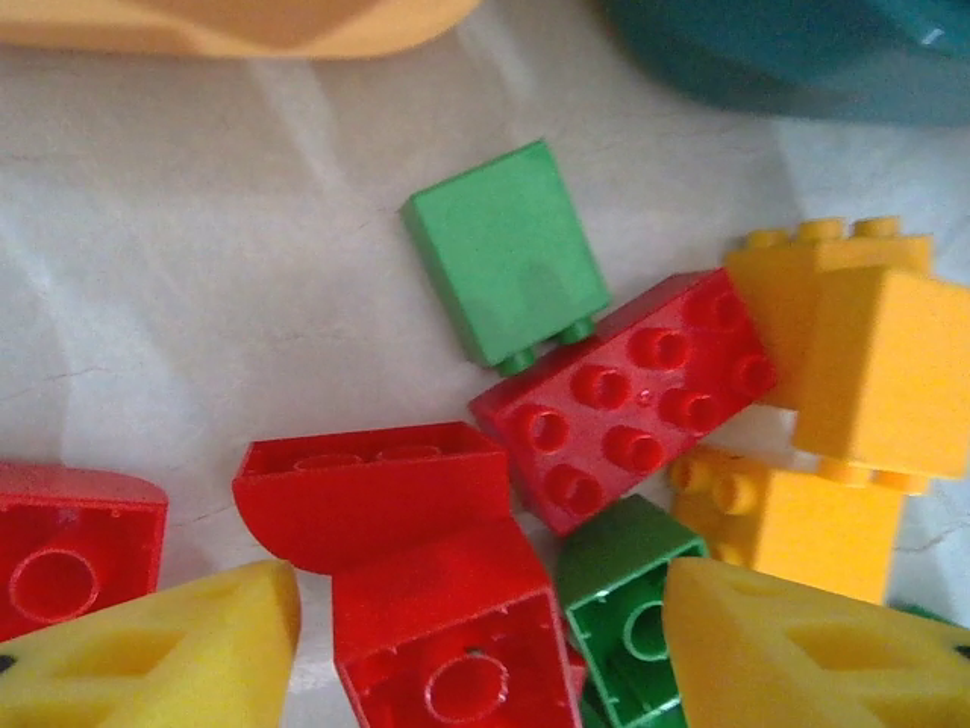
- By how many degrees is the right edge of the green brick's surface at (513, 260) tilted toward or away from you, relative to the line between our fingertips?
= Away from me by 15°
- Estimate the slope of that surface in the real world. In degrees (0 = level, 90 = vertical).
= 1°
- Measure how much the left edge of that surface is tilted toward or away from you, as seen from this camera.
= Toward me by 18°
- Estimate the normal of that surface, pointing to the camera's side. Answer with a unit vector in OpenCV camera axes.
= x=0.27, y=0.08, z=-0.96
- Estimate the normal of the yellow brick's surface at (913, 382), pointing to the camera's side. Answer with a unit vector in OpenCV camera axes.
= x=0.27, y=0.08, z=-0.96
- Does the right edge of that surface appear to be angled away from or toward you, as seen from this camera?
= Away from me
